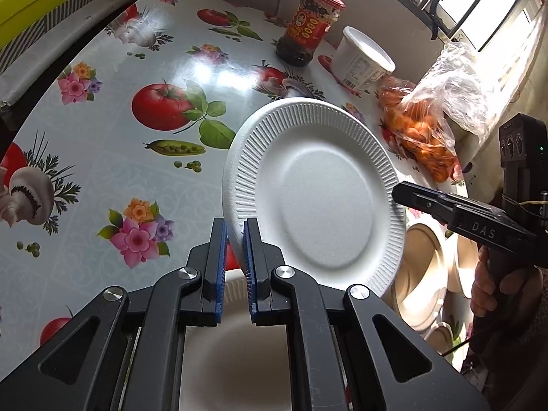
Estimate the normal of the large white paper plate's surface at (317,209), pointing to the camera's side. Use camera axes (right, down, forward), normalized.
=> [0.45, -0.20, -0.87]
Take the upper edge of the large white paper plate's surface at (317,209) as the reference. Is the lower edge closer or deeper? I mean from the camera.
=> Closer
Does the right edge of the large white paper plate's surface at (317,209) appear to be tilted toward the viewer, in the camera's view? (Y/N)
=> N
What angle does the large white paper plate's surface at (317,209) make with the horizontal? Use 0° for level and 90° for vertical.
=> 9°
